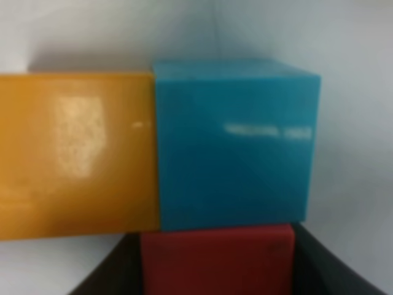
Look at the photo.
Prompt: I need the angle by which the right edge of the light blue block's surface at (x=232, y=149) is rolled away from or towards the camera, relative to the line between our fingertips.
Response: away by 6 degrees

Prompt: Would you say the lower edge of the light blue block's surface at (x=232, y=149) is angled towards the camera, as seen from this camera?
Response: no

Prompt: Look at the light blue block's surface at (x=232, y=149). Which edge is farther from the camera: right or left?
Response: right

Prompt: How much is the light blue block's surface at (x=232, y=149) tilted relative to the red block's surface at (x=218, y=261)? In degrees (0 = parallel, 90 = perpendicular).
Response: 3 degrees

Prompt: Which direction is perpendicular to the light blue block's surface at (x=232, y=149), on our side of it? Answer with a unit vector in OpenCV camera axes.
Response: x=0.12, y=0.29, z=-0.95

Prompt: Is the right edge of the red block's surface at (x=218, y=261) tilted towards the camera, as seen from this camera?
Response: no

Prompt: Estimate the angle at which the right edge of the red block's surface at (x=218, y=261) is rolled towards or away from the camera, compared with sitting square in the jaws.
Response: away by 3 degrees

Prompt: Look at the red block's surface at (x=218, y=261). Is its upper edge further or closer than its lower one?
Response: closer

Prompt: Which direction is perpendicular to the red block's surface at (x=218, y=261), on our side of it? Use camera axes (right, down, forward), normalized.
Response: x=0.08, y=0.32, z=-0.94

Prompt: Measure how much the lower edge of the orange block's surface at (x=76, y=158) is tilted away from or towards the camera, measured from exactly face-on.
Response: away by 17 degrees

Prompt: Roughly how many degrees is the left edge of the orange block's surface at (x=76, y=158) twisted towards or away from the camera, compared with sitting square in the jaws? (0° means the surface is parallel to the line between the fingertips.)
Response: towards by 5 degrees

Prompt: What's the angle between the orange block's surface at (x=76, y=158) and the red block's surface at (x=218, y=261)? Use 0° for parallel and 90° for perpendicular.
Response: 5 degrees

